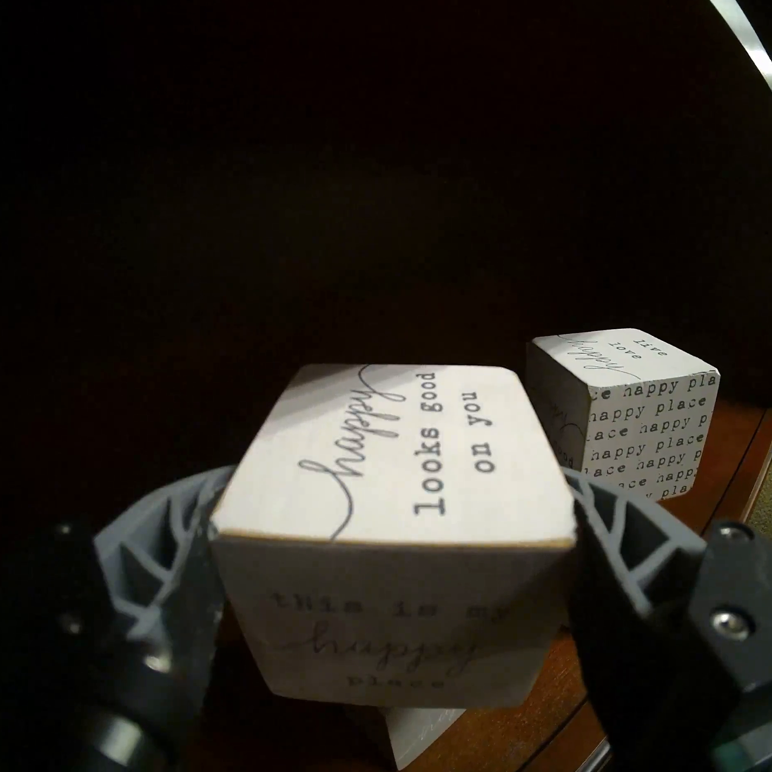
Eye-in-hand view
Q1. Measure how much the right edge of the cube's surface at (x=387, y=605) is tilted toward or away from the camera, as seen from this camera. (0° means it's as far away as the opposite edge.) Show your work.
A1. Normal (right, down, forward): [-0.03, 0.45, -0.89]
Result: 2° toward the camera

